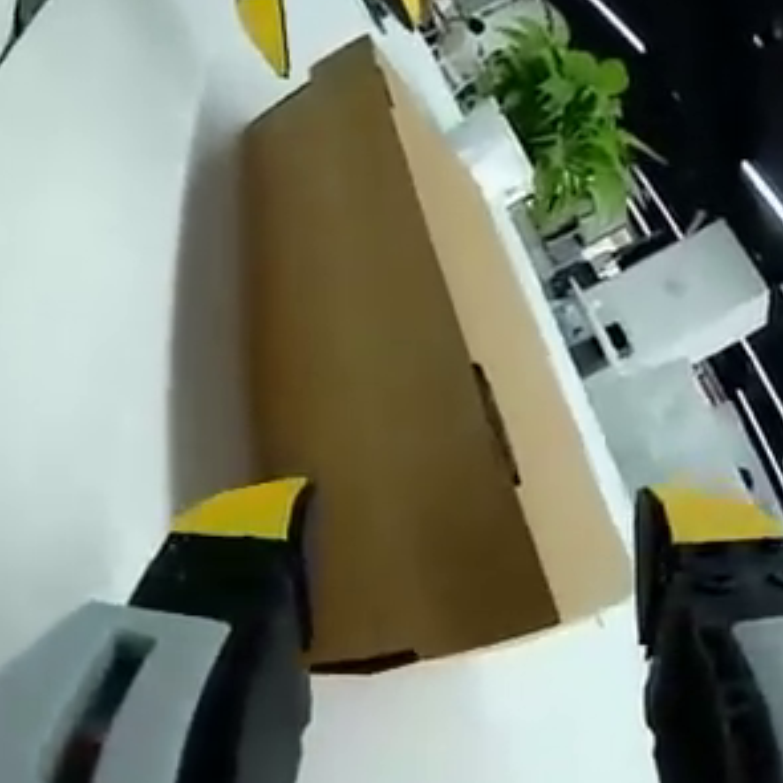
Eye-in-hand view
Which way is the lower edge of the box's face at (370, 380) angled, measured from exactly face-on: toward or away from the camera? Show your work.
Normal (right, down, forward): (-0.57, -0.27, -0.77)
Result: toward the camera
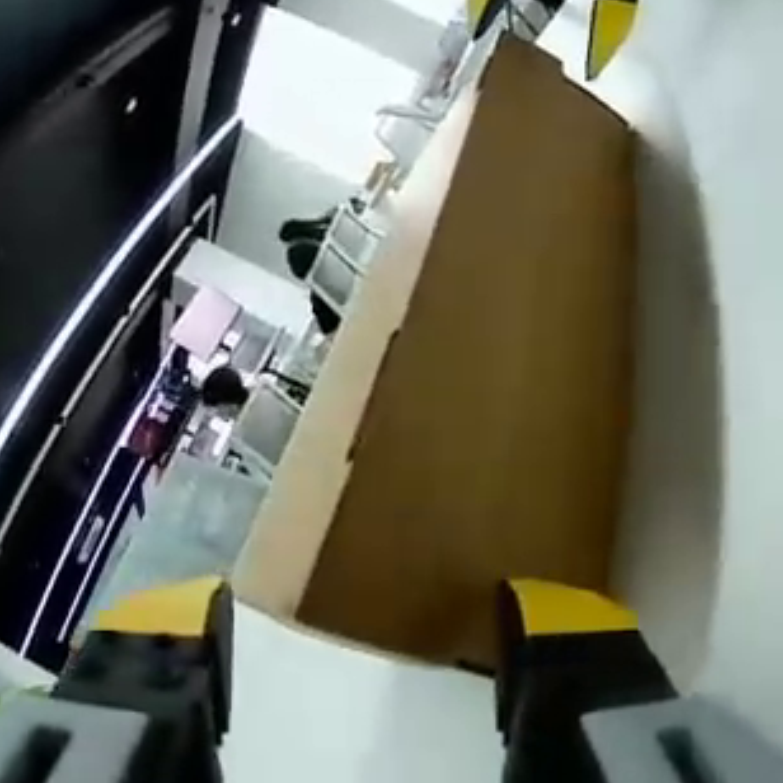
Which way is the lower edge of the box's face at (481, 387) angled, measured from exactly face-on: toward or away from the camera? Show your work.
Normal (right, down, forward): (0.46, -0.29, -0.84)
Result: toward the camera
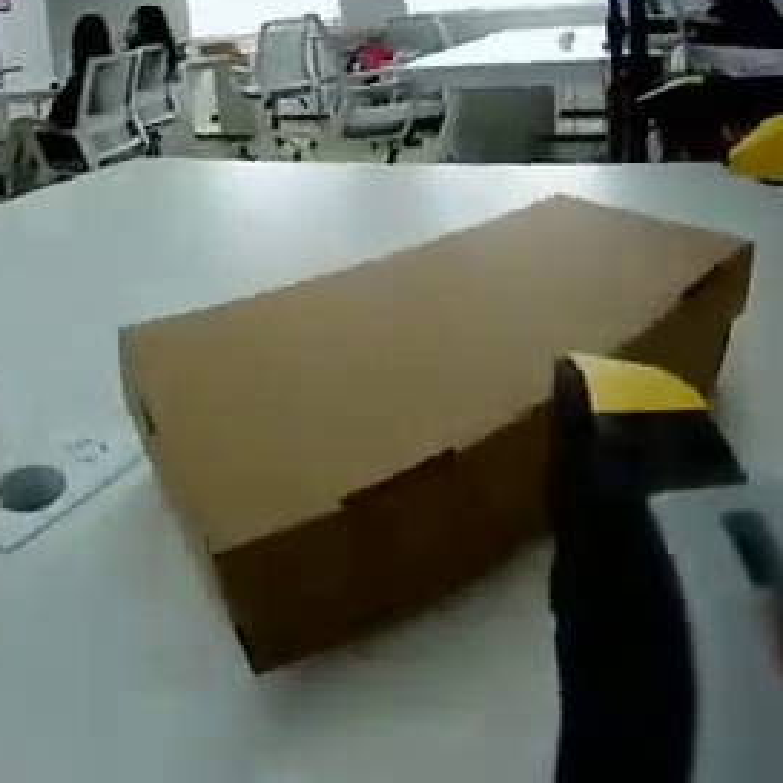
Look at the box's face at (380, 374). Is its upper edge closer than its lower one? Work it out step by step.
Normal (right, down, forward): (-0.04, -0.81, -0.59)
Result: no
